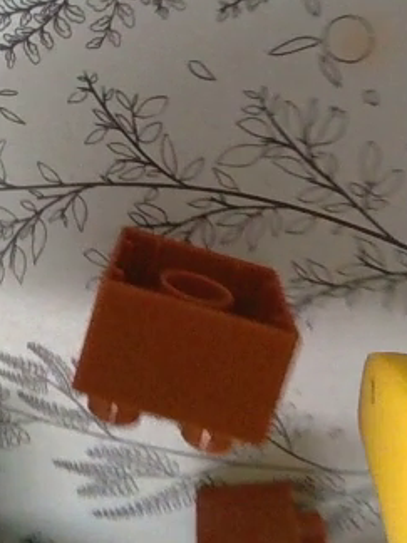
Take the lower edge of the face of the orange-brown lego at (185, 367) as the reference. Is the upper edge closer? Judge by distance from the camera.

yes

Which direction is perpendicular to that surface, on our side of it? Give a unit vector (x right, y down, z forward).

x=-0.04, y=0.29, z=-0.96

